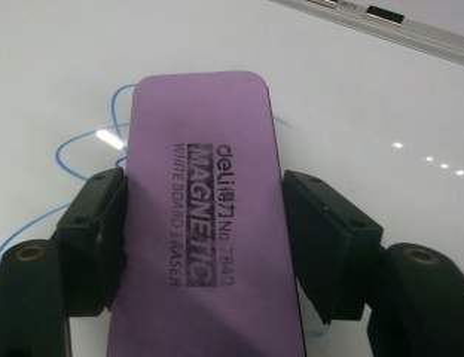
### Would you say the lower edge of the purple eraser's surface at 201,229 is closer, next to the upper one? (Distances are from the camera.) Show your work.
Normal (right, down, forward): [0.08, -0.40, -0.91]
Result: yes

